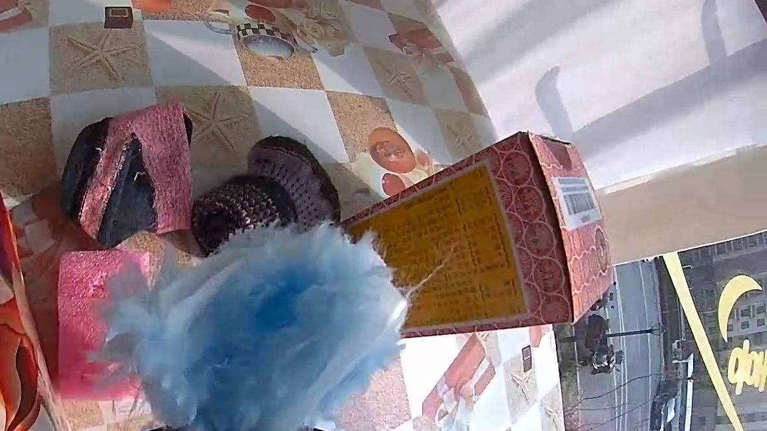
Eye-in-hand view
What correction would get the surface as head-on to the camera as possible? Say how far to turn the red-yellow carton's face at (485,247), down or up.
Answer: turn it up by 10°
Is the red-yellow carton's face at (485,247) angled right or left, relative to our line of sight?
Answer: left
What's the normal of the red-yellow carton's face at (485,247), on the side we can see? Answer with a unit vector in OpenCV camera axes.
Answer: (-0.70, 0.11, -0.71)
